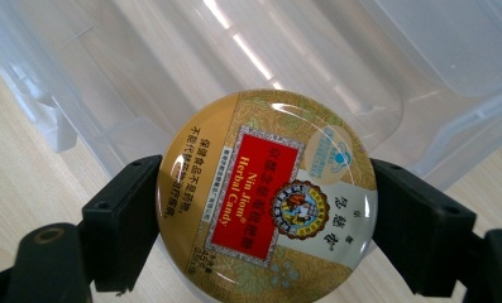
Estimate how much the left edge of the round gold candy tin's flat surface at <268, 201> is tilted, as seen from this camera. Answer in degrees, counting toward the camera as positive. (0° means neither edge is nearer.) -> 5
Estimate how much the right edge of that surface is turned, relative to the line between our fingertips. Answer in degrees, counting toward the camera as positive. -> 3
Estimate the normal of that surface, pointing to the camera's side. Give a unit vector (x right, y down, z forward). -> [0.02, -0.06, -1.00]
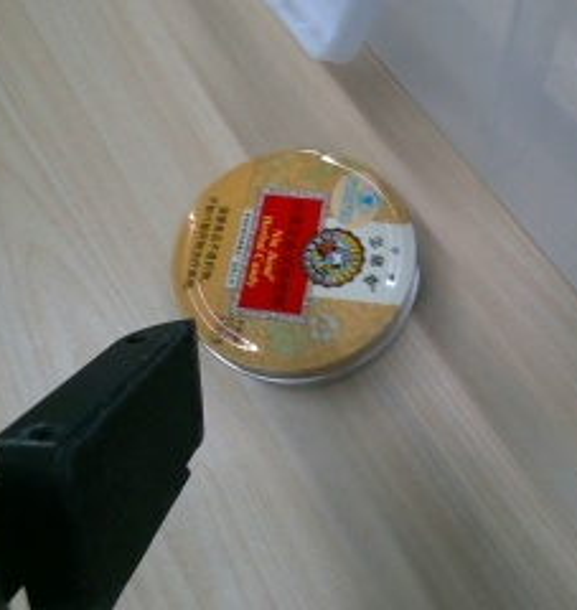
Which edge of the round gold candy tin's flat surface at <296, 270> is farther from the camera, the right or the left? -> left
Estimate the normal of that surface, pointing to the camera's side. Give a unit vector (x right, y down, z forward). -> [-0.19, -0.35, -0.92]
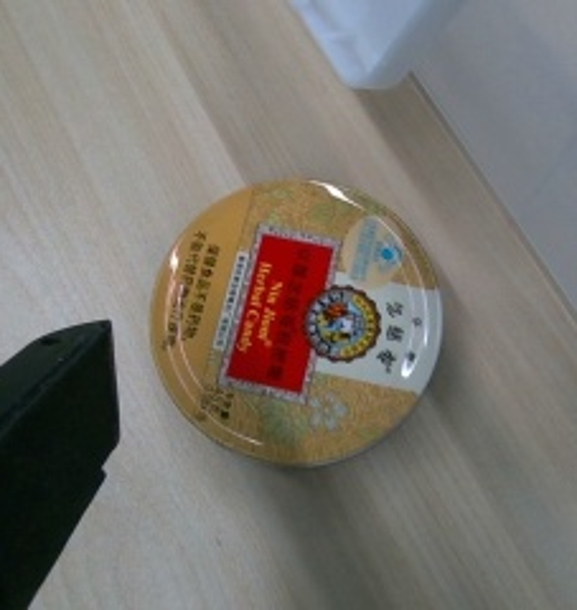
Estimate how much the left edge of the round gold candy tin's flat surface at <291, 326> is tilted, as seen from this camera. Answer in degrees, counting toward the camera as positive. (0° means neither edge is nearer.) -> -3
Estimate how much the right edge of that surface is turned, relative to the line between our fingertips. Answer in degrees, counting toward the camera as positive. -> 2
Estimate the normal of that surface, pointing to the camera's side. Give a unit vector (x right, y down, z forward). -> [-0.05, -0.24, -0.97]
